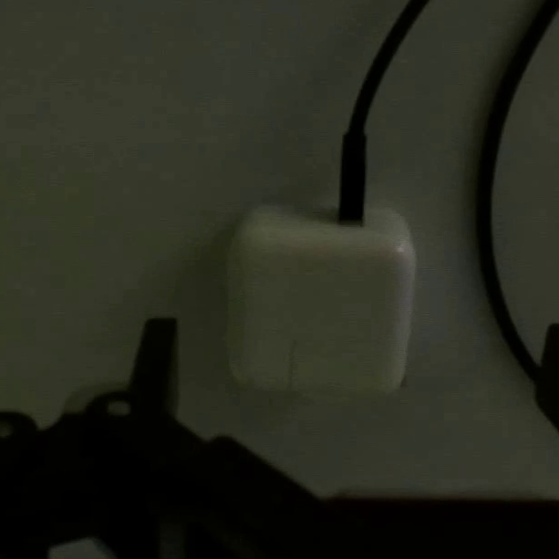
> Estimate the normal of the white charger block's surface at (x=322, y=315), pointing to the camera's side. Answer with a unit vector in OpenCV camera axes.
[-0.09, 0.35, -0.93]
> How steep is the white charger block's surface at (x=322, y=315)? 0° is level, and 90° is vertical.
3 degrees
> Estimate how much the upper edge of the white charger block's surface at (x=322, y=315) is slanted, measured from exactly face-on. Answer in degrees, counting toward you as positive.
24
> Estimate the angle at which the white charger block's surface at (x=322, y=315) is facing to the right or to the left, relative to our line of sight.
2 degrees left
